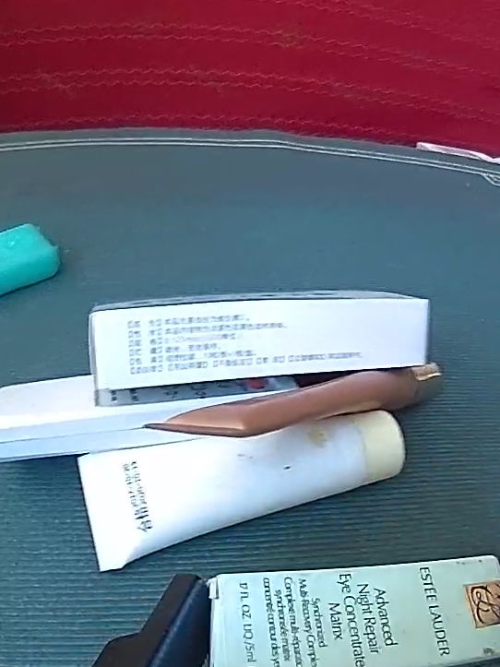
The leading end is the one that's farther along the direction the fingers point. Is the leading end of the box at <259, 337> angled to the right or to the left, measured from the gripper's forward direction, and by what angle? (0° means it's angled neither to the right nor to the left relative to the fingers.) right by 67 degrees
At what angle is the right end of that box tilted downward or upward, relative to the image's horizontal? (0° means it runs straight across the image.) up by 4 degrees
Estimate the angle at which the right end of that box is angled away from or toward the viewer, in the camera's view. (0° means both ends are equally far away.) away by 15 degrees
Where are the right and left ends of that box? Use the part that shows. <429, 330> and <90, 352>
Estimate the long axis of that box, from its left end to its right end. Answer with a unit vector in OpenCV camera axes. (0.97, -0.06, 0.23)
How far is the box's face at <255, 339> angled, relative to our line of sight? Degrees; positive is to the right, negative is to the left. 14
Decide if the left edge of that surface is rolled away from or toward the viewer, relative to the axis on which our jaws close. toward
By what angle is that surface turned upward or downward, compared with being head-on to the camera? down by 4 degrees
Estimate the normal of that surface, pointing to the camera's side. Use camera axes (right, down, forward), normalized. (0.23, 0.05, -0.97)
